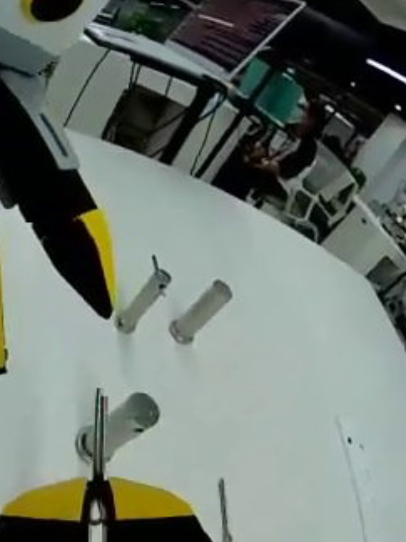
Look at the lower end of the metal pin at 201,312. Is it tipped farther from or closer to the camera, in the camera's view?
Farther from the camera.
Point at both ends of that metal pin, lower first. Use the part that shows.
175,339 and 226,285
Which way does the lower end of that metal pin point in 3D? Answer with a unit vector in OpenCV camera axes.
x=-0.59, y=0.67, z=0.46
